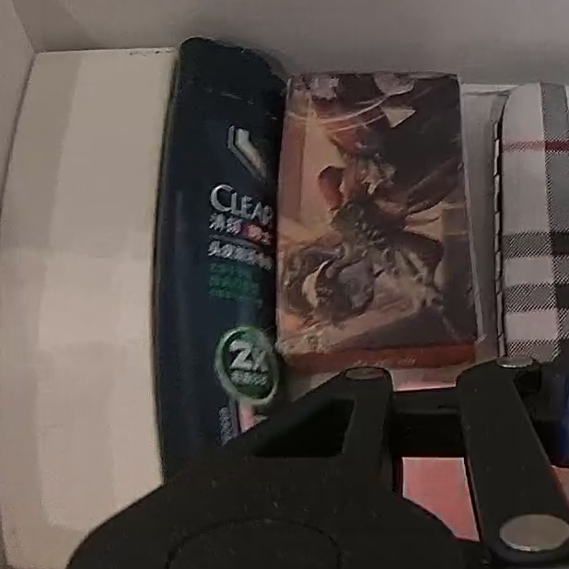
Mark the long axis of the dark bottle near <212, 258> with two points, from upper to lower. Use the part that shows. <241, 45> and <216, 474>
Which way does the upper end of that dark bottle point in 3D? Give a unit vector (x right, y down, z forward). (0.03, -0.95, 0.31)
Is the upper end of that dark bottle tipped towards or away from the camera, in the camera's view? Away from the camera.
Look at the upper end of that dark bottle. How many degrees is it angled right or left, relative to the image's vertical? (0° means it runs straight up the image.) 3° right.
